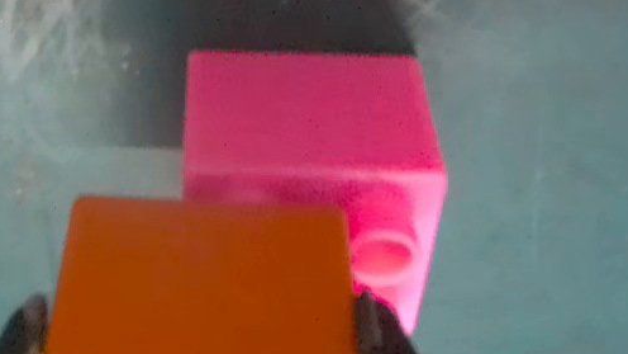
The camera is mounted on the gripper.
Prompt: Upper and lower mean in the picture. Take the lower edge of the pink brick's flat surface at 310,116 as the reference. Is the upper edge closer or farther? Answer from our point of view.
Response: farther

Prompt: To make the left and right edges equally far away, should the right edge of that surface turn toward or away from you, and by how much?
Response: turn it toward me by 7°

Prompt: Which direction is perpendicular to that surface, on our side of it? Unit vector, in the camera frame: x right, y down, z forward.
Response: x=0.09, y=-0.64, z=-0.76

